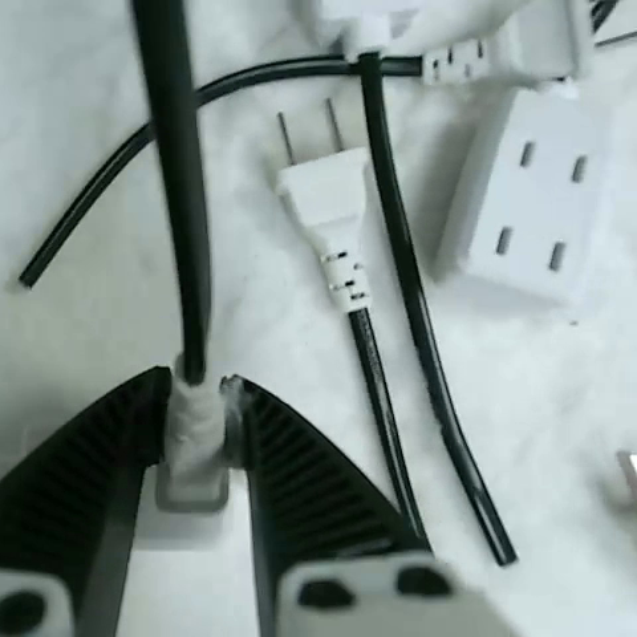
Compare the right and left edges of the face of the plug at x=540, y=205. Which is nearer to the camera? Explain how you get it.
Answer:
Normal (right, down, forward): (0.14, 0.01, -0.99)
Result: The left edge.
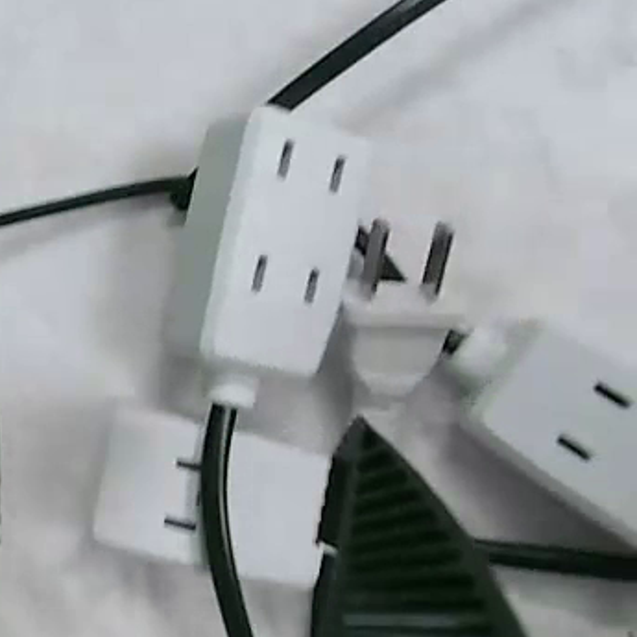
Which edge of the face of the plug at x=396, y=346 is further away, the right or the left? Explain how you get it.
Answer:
Normal (right, down, forward): (-0.22, 0.15, -0.96)
Result: The left edge.
